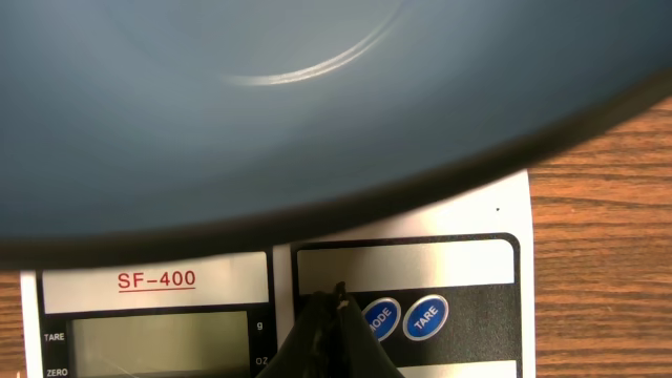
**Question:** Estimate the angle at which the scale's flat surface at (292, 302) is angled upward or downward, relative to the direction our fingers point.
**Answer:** 25 deg up

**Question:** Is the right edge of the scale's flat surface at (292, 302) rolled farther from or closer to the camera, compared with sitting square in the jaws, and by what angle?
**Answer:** 2 deg farther

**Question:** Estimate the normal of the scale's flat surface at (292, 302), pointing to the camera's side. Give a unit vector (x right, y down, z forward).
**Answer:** x=0.03, y=0.01, z=-1.00

